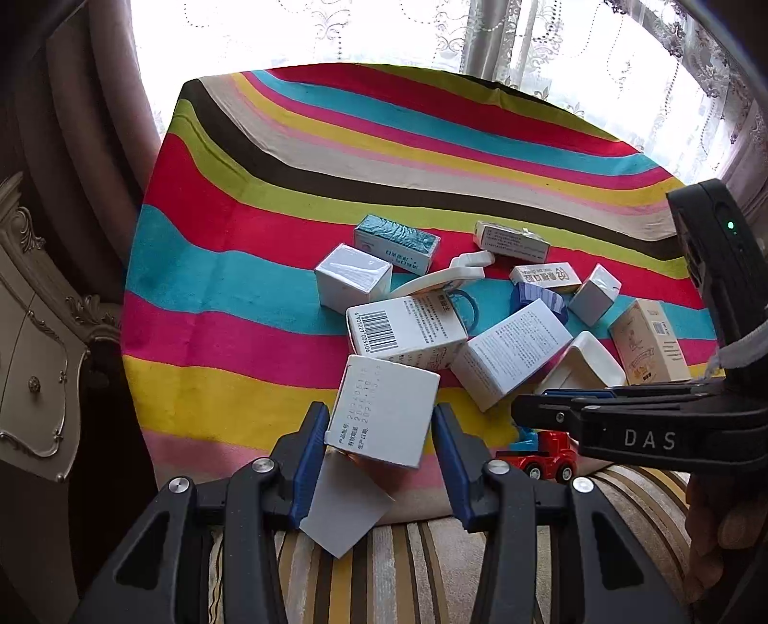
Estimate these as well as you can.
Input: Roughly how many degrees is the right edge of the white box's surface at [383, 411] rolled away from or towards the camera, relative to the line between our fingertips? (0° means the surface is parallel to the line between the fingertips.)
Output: towards by 4°
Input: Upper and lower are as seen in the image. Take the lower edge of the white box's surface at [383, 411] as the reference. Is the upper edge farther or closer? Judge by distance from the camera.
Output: farther
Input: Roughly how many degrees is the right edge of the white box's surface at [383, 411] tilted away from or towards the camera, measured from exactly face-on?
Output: towards by 2°
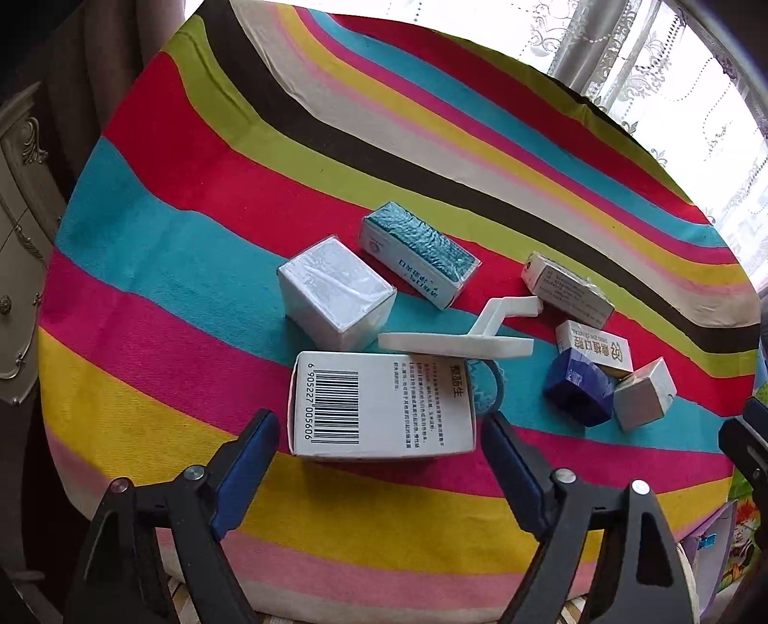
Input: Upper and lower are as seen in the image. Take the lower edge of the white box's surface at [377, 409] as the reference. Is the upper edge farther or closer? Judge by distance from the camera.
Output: farther
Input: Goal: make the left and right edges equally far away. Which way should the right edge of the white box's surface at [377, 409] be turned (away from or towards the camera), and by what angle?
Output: turn it towards the camera by 11°
